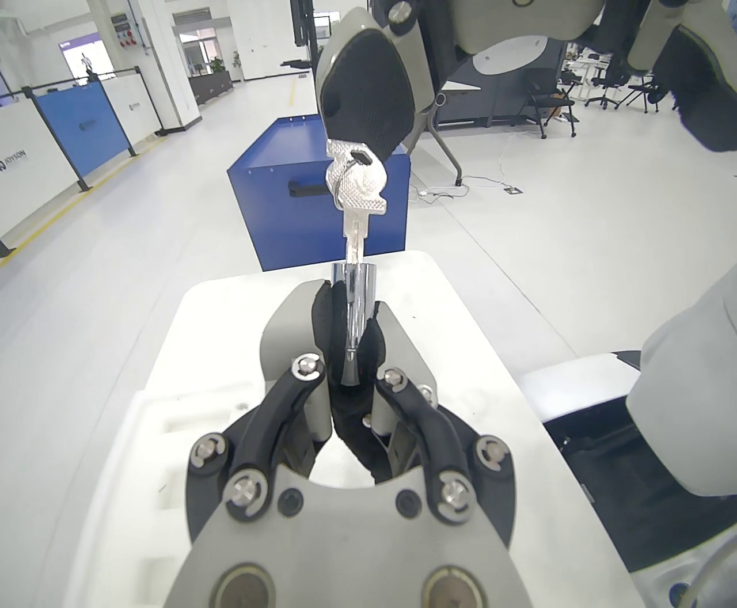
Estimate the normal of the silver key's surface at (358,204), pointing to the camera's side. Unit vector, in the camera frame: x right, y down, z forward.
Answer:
x=0.14, y=0.12, z=-0.98
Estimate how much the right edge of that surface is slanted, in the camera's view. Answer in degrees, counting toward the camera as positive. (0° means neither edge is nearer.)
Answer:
-6
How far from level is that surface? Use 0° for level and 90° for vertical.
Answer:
55°
